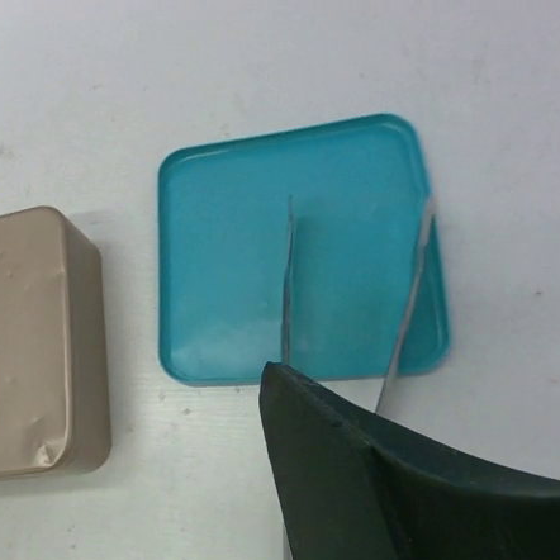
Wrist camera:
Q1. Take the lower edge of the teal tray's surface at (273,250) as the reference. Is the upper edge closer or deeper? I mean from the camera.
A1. Deeper.

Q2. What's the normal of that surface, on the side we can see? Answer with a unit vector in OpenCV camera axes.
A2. x=-0.09, y=-0.33, z=-0.94

